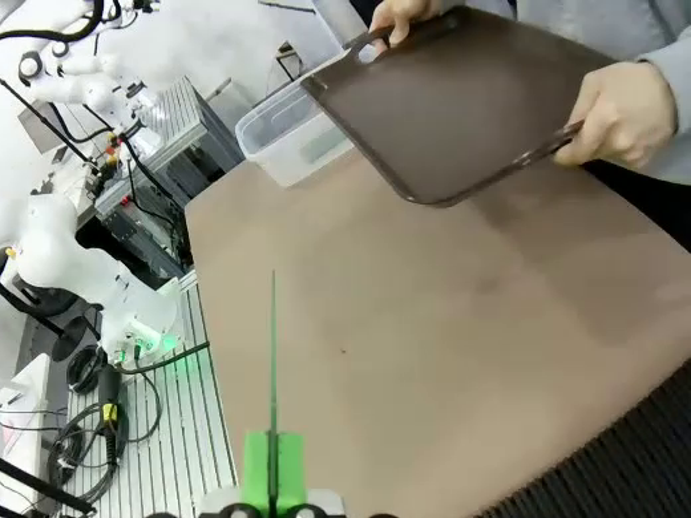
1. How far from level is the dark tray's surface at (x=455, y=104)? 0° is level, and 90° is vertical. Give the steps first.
Normal (right, down, forward): [-0.41, -0.64, -0.65]
Up: [-0.43, -0.63, -0.64]
Result: 2 degrees
